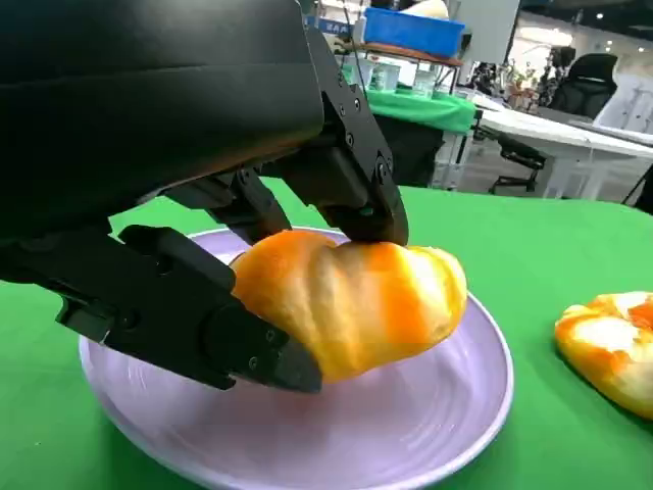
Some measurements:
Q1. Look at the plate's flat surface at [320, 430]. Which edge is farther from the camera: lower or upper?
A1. The upper edge.

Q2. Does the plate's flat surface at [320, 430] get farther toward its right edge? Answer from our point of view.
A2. Yep.

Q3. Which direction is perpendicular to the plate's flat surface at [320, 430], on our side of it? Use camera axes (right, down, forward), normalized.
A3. x=0.13, y=-0.90, z=-0.41

